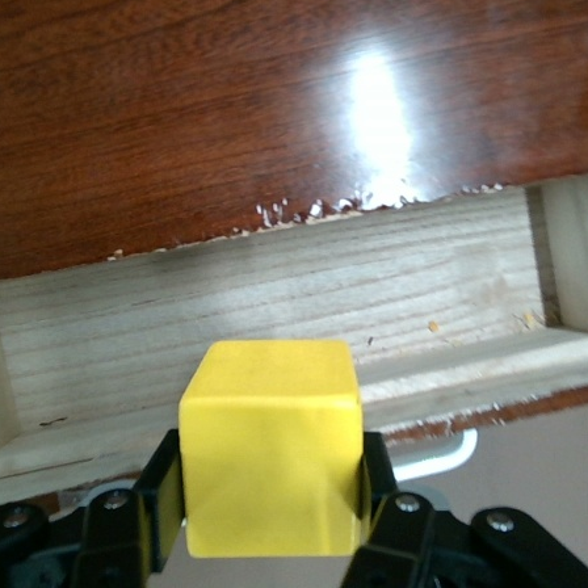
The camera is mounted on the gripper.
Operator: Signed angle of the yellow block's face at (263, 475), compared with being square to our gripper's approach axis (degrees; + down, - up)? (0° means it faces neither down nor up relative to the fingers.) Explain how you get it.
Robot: Normal (right, down, forward): (-0.04, 0.16, -0.99)
Fingers: (0.03, -0.15, 0.99)
Result: 1
